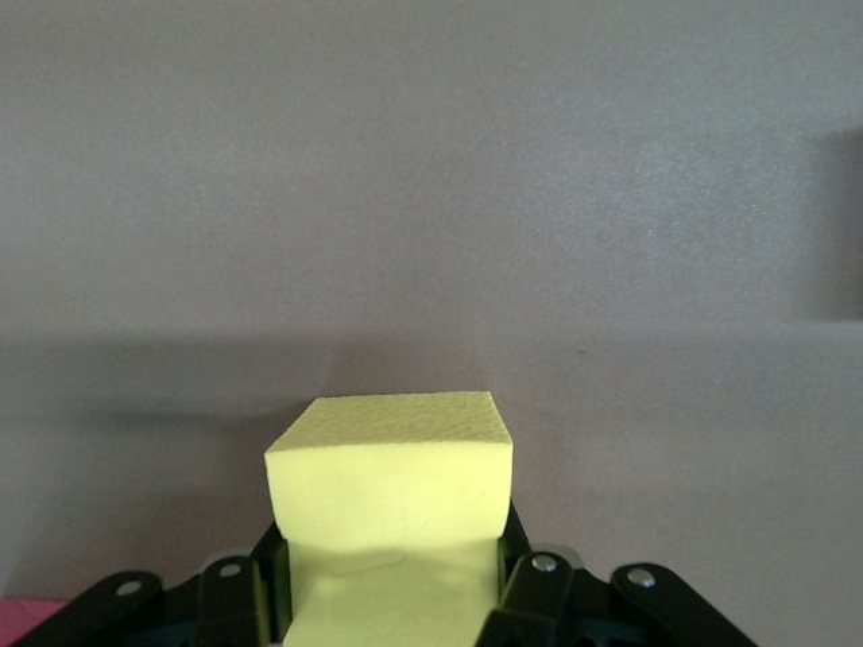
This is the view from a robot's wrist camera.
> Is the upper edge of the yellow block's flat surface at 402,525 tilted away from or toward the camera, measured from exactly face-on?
toward the camera
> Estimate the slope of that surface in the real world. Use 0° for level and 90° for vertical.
2 degrees
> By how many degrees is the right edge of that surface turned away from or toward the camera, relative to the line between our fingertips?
1 degree away from the camera
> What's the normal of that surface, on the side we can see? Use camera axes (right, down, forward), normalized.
[0.01, 0.08, -1.00]
